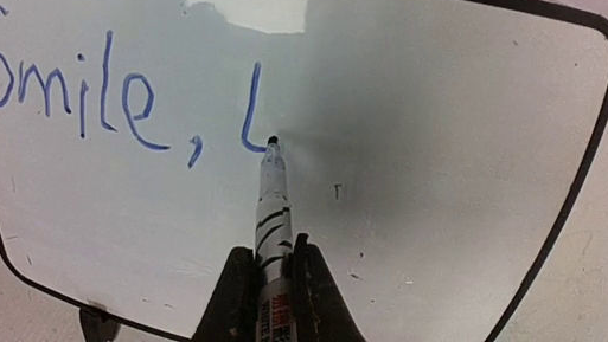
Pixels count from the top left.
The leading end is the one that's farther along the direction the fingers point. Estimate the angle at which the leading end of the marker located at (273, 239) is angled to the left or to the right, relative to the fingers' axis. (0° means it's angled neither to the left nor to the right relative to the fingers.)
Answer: 0°
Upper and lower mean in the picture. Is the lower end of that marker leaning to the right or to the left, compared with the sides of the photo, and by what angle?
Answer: 0°
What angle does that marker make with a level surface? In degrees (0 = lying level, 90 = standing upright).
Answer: 38°
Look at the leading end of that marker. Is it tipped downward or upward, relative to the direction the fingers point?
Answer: down
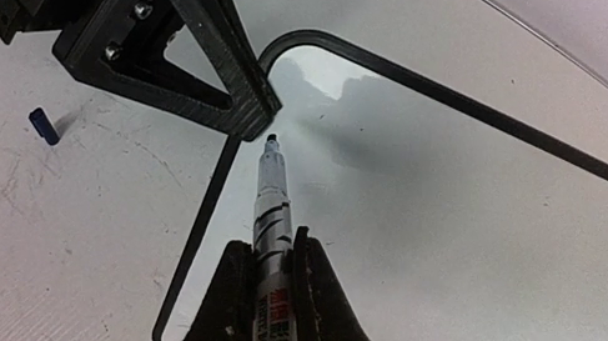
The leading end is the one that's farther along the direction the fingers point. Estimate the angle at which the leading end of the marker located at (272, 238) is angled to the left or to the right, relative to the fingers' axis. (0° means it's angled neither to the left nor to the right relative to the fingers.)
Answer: 0°
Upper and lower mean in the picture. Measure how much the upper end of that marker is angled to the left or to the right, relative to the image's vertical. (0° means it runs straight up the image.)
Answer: left by 1°
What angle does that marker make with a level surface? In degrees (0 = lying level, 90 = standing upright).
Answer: 30°
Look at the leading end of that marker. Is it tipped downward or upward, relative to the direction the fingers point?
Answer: down
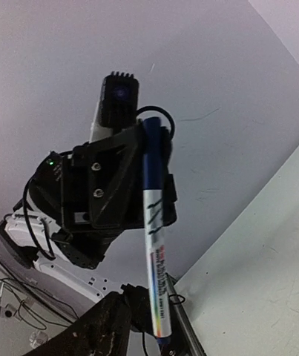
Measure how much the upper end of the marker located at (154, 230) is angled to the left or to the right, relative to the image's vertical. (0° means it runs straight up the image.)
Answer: left by 2°
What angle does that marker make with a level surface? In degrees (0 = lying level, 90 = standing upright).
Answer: 40°
